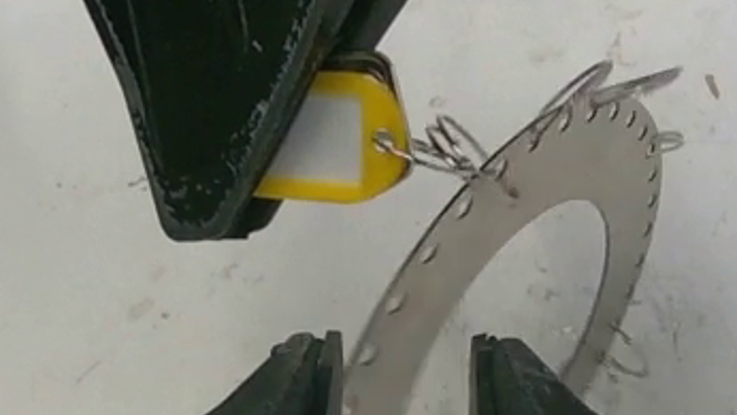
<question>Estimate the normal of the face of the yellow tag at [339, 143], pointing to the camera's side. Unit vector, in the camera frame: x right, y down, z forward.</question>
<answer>(-0.33, 0.16, -0.93)</answer>
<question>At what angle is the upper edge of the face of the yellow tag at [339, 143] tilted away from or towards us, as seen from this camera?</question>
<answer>towards by 6 degrees</answer>
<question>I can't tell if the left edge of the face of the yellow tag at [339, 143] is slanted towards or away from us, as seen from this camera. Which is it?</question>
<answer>away</answer>
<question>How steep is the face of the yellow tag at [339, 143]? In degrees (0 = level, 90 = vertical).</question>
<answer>42 degrees</answer>
